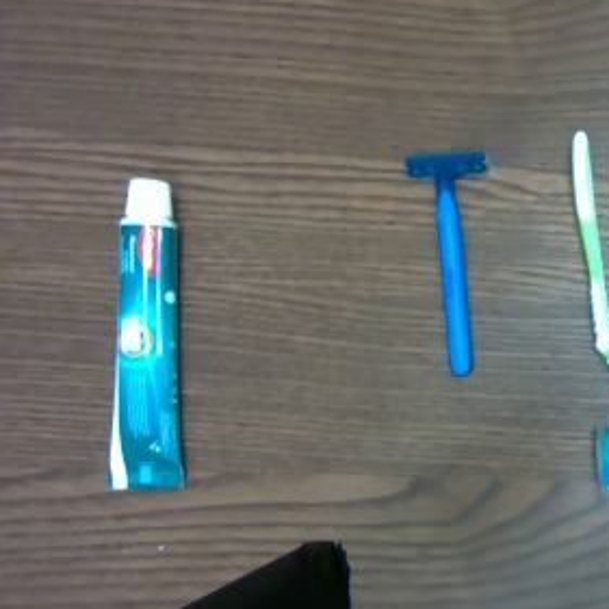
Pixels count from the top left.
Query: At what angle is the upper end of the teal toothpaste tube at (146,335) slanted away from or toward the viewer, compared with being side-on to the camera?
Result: Away from the viewer by 1°.
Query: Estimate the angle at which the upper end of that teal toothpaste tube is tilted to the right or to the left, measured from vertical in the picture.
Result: To the right by 1°.
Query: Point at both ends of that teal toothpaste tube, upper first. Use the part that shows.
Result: (148,179) and (144,491)
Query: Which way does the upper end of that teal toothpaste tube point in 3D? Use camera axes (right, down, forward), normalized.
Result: (0.02, -1.00, 0.05)
